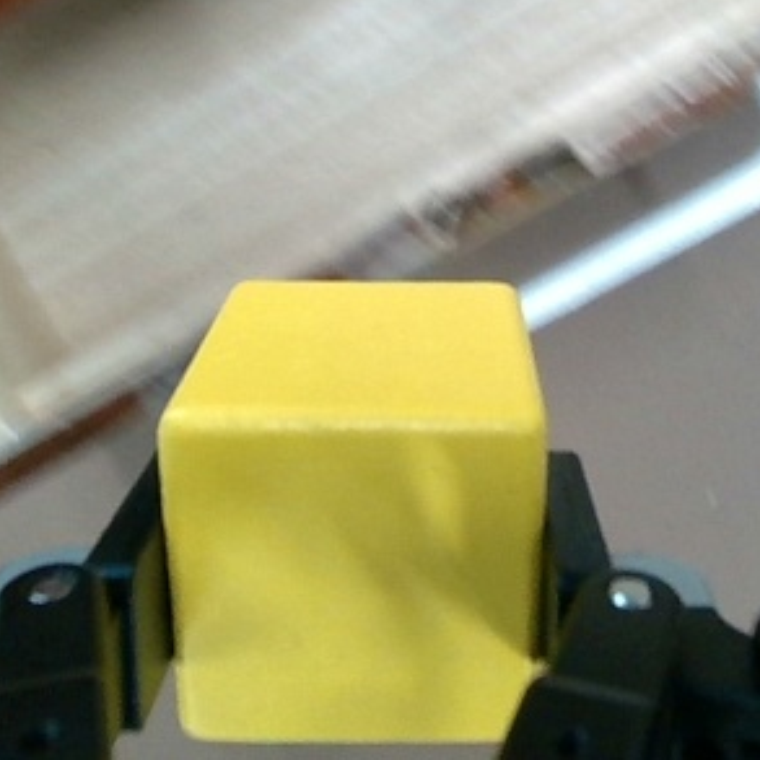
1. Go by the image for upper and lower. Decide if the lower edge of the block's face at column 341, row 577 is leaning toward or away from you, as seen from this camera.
away
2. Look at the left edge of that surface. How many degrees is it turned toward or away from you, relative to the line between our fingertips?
0 degrees
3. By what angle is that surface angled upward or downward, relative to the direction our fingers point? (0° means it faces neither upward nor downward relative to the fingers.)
down by 2 degrees
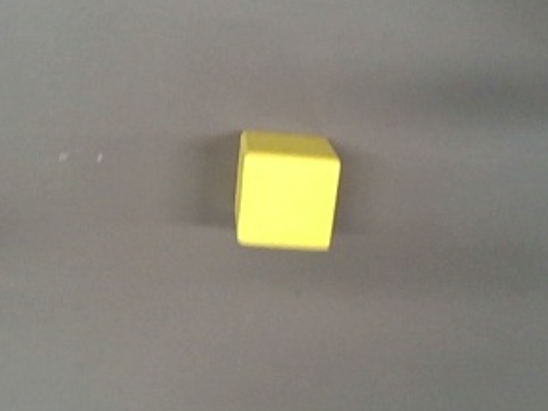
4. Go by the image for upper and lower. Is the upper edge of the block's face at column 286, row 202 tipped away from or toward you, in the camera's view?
toward
